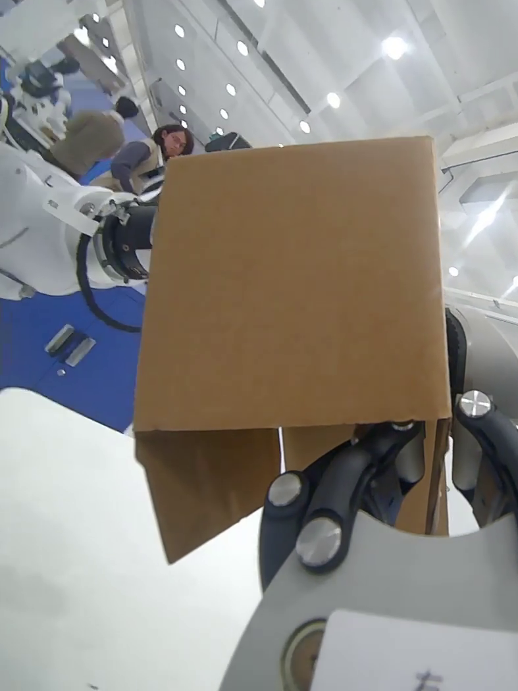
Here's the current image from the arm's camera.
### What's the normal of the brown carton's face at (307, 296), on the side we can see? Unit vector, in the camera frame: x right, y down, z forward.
x=-0.49, y=-0.13, z=-0.86

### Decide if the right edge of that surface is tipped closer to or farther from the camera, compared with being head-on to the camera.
Closer.

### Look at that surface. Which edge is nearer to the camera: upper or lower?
Lower.

